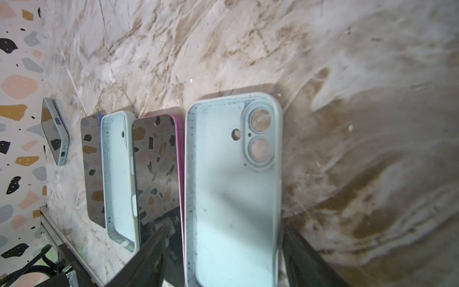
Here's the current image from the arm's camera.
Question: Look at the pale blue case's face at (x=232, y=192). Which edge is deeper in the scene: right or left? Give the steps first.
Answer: Normal (right, down, forward): x=-0.51, y=0.03, z=-0.86
Result: The left edge.

